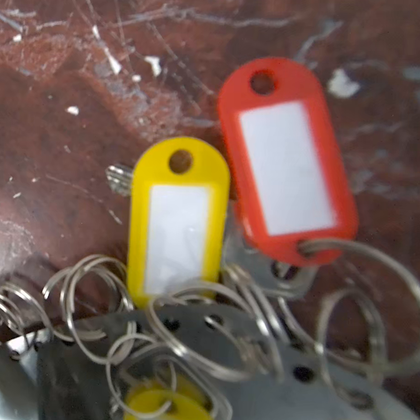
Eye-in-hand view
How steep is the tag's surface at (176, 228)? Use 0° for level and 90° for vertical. 3°
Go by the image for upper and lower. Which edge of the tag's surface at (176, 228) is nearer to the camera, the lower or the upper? Upper
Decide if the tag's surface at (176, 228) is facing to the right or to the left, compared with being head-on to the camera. Right
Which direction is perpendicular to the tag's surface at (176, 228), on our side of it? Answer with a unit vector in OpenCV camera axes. x=0.28, y=0.10, z=-0.95
